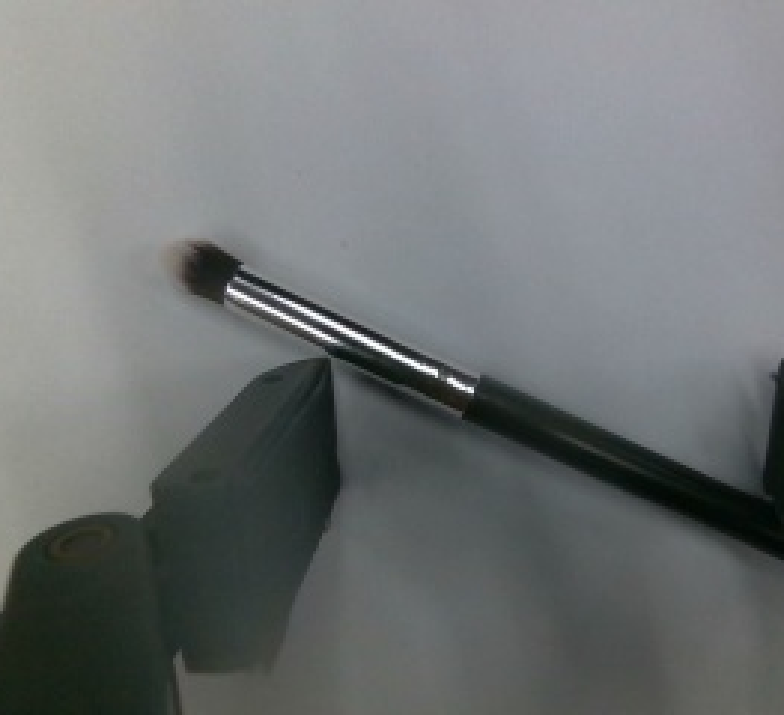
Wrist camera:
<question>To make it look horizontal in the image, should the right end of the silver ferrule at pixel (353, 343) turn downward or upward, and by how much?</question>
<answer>turn it up by 26°</answer>
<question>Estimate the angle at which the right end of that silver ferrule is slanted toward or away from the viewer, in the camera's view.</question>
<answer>toward by 11°</answer>
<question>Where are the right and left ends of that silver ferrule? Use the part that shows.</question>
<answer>(470, 399) and (228, 283)</answer>
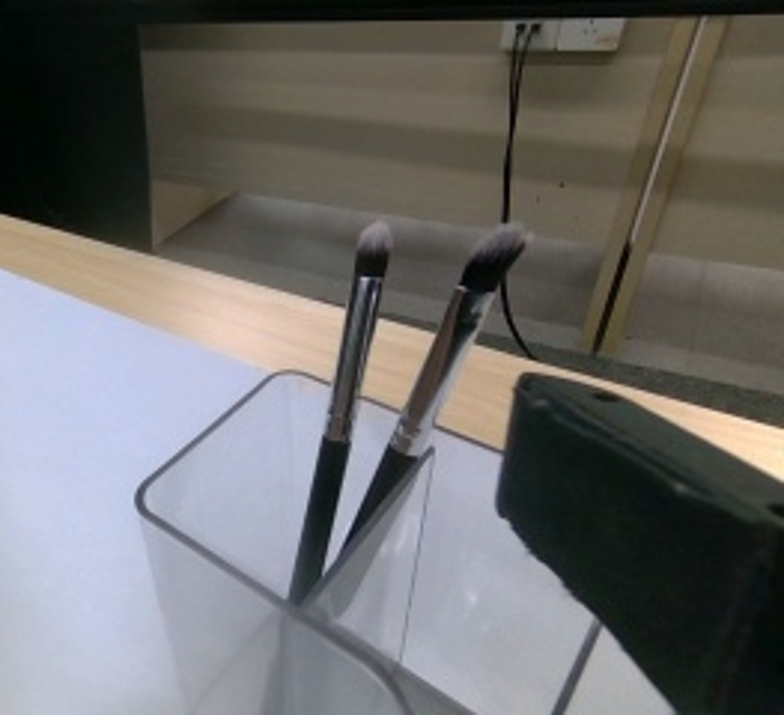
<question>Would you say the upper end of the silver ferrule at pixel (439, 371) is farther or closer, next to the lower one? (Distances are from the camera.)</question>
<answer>closer</answer>
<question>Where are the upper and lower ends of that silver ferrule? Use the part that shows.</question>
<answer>(477, 288) and (402, 452)</answer>
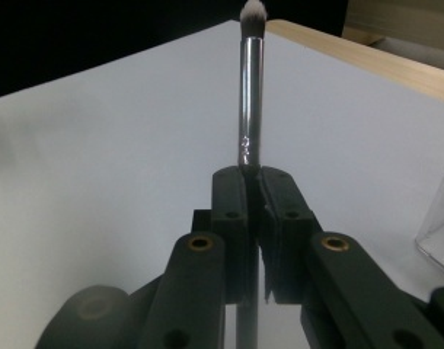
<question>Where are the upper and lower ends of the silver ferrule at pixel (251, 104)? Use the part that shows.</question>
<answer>(252, 38) and (250, 165)</answer>
